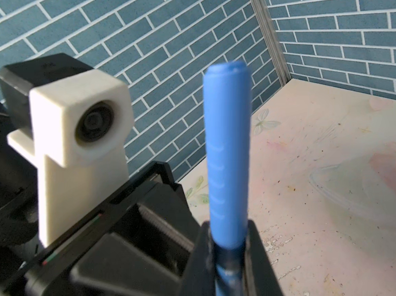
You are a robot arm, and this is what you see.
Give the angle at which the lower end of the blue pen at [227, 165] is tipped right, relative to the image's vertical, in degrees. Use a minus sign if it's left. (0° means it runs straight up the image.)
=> 1
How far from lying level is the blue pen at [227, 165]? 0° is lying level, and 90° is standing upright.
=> 63 degrees
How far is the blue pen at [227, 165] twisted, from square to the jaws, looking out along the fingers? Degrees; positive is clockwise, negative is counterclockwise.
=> -1
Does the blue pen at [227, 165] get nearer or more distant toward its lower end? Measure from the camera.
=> More distant
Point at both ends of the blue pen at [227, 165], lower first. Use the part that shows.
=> [228, 295] and [226, 61]
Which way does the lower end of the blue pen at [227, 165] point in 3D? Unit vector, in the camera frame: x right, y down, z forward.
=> [0.06, 0.85, 0.52]
